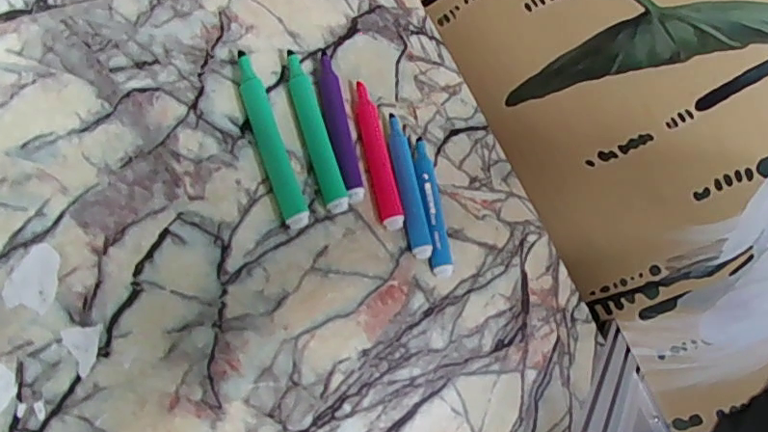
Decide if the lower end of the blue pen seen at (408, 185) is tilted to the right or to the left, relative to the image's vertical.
to the right
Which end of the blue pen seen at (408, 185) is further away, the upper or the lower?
the upper end
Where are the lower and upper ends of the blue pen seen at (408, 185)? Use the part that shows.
(424, 258) and (392, 114)
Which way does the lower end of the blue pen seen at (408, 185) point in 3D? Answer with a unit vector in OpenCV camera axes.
x=0.21, y=0.92, z=-0.34
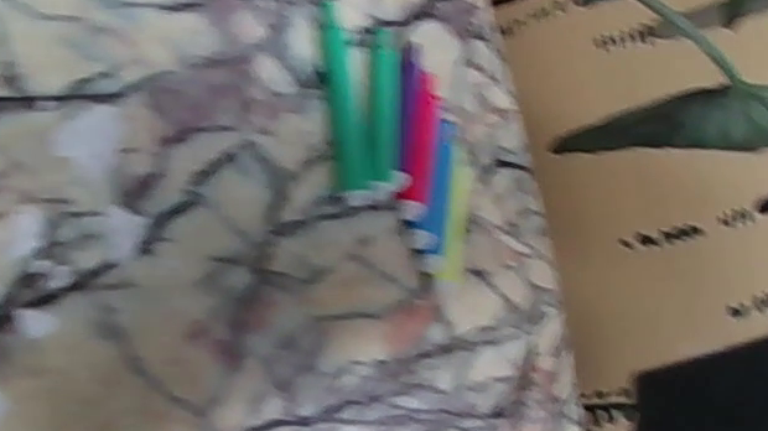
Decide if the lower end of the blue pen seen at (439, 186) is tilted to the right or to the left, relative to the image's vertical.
to the left
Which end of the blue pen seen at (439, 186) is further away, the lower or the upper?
the upper end
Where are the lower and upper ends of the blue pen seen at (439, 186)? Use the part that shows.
(427, 254) and (450, 119)
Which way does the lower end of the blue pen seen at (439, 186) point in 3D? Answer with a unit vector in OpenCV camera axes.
x=-0.18, y=0.78, z=-0.60
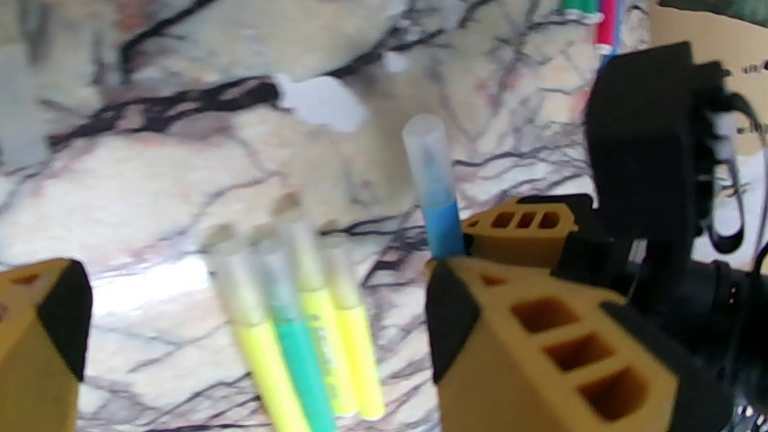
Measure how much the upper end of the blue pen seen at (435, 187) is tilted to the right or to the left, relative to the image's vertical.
to the left by 10°
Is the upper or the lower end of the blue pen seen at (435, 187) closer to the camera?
the upper end
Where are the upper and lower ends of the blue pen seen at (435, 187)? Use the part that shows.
(420, 114) and (447, 258)
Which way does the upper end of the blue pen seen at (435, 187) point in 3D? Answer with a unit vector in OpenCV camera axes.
x=-0.21, y=-0.78, z=-0.59
